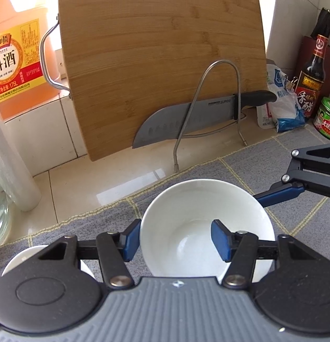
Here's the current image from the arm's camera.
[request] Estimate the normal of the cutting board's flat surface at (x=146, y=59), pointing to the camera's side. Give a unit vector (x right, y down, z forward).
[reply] (0.52, 0.35, -0.78)
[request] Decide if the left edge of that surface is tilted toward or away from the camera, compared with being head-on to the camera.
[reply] toward
